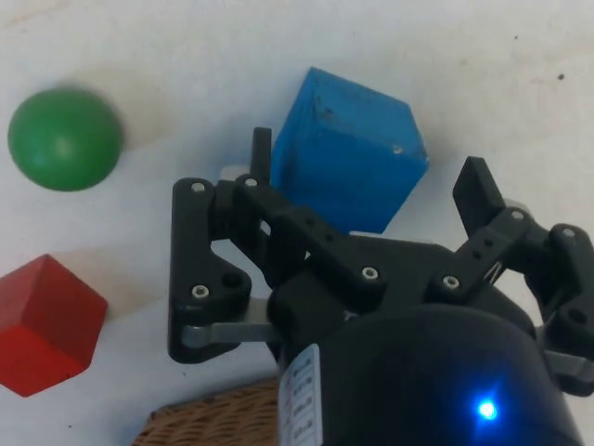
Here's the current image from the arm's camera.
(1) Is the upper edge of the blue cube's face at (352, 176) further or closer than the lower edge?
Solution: Closer.
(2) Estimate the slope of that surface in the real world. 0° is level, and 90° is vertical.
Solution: 1 degree.
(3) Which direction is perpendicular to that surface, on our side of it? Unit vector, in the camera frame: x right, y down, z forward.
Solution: x=0.05, y=0.64, z=-0.77
